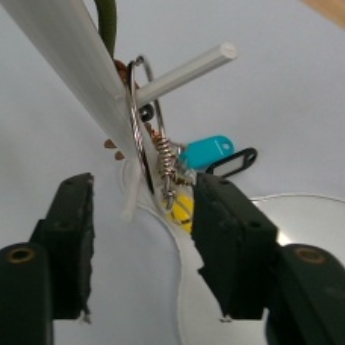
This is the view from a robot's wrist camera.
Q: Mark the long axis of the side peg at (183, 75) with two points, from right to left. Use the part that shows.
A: (235, 47) and (135, 100)
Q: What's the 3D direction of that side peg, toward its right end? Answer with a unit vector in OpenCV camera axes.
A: [0.77, -0.21, -0.60]
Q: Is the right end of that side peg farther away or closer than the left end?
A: closer
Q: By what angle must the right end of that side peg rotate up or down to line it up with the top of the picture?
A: turn it down by 28 degrees
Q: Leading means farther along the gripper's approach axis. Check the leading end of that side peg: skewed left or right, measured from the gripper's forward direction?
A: left
